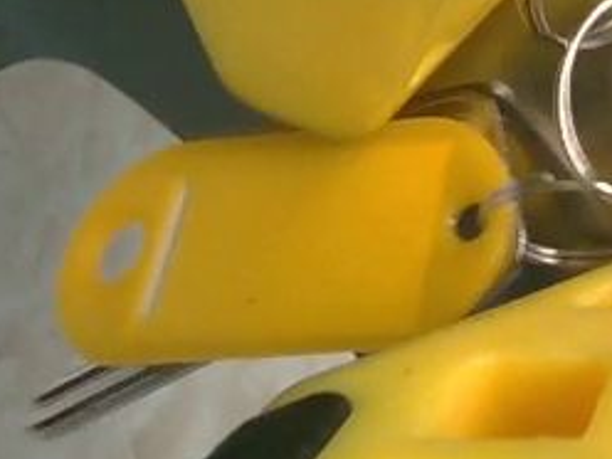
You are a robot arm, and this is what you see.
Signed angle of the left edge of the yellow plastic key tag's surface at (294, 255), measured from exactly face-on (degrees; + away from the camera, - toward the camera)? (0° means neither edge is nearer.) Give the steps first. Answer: Normal (right, down, forward): (-0.51, -0.20, -0.84)
Result: 32
